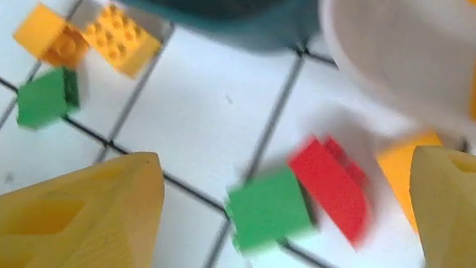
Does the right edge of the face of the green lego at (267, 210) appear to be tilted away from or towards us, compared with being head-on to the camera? towards us
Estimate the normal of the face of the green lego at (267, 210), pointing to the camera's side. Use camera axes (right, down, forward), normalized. [-0.40, -0.19, -0.90]
